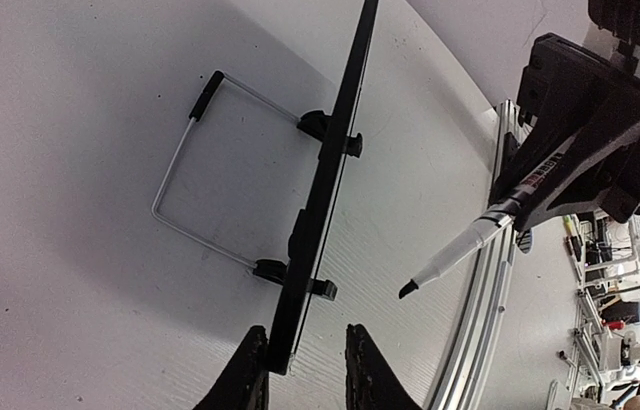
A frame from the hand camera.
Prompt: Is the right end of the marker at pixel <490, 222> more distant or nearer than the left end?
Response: More distant.

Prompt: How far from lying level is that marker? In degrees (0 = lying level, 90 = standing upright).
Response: 29°.

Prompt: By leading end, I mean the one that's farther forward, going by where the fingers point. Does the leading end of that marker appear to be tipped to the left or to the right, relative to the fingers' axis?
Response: To the right.

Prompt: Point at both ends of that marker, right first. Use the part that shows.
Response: <574, 138> and <399, 296>

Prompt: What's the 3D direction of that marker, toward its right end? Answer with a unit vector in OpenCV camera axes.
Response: [0.84, -0.54, 0.12]

